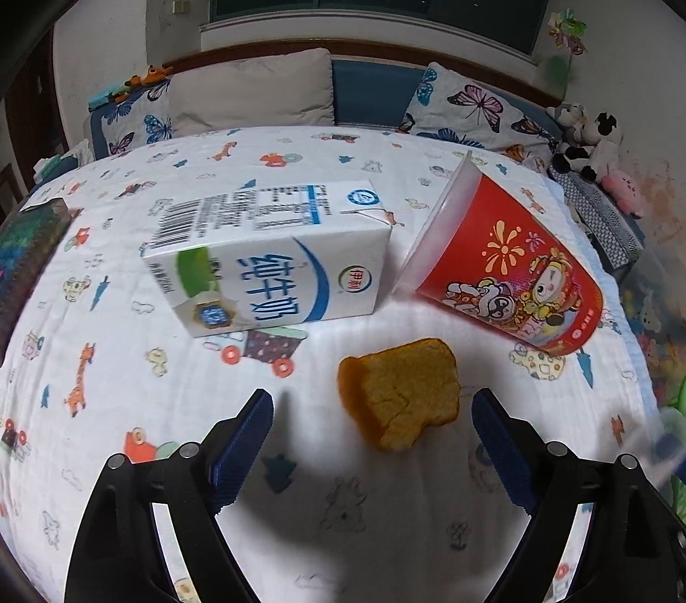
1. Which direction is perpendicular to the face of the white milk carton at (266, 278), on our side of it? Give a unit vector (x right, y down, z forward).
x=0.19, y=0.79, z=-0.59
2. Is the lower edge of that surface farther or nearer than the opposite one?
farther
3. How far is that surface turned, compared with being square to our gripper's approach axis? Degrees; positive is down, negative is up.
41
